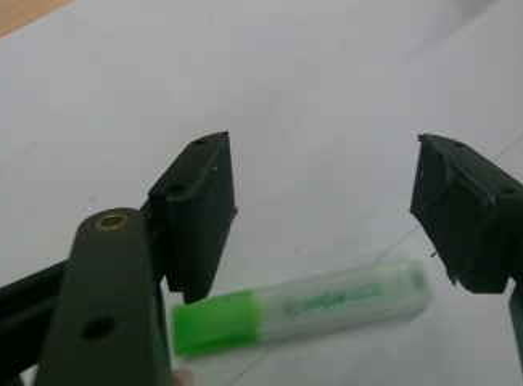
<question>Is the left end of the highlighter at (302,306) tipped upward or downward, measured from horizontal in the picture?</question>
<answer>downward</answer>
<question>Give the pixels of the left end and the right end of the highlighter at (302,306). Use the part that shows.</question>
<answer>(173,333) and (426,280)</answer>
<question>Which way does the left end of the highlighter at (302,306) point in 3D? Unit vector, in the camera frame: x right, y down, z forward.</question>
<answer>(-0.99, 0.15, -0.05)</answer>
